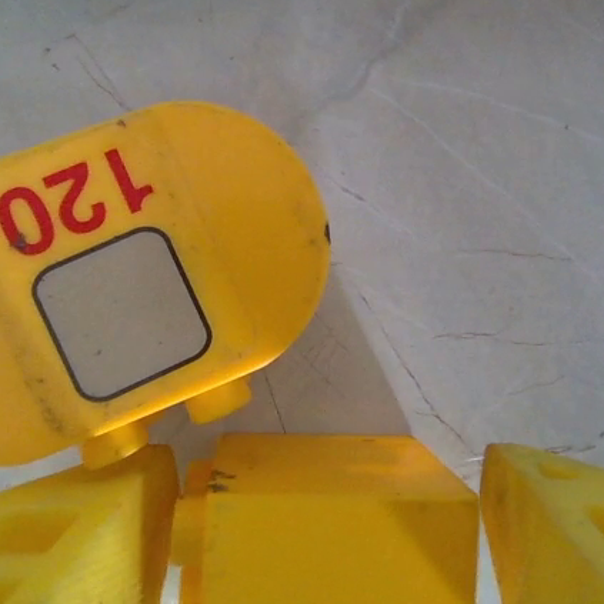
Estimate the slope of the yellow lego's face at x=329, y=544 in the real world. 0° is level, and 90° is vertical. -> 5 degrees.
